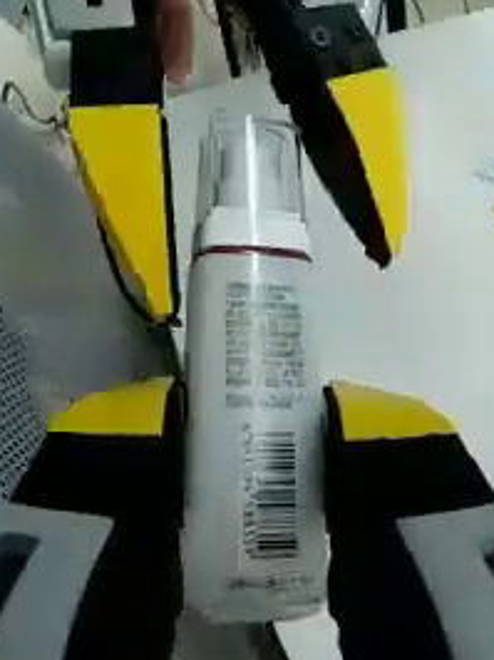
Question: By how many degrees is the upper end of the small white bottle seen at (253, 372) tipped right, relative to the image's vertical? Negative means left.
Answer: -2

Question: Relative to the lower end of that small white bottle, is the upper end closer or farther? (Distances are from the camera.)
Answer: Farther.

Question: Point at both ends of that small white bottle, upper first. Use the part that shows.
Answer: (244, 117) and (263, 621)

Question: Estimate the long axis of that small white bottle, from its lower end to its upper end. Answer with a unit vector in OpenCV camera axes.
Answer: x=-0.03, y=-0.93, z=0.36

